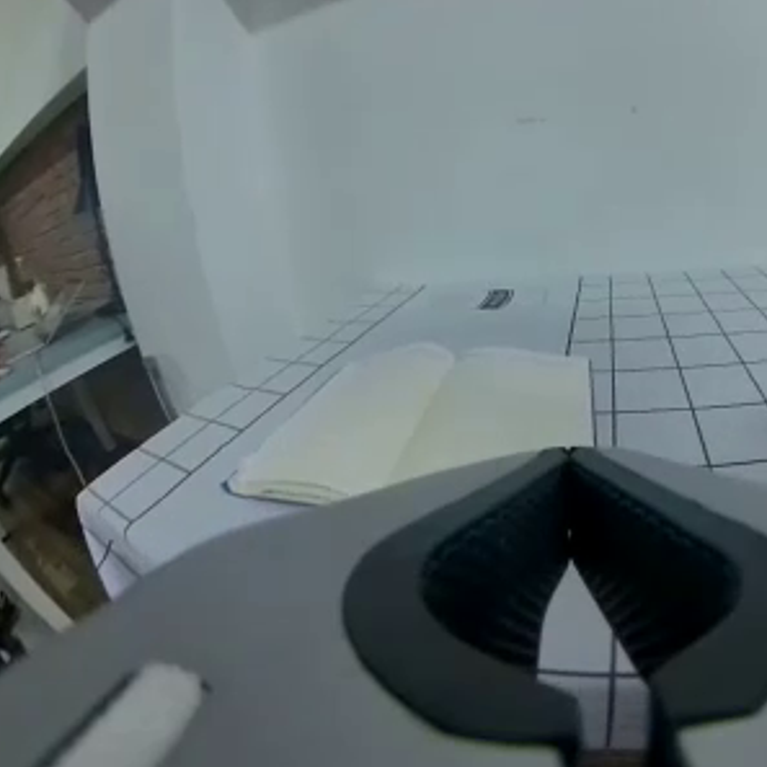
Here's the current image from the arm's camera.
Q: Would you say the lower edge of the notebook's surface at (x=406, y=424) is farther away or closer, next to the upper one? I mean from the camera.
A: Closer.
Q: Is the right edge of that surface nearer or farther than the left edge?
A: Nearer.
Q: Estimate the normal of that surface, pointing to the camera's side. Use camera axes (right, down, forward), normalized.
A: x=-0.30, y=-0.81, z=-0.50
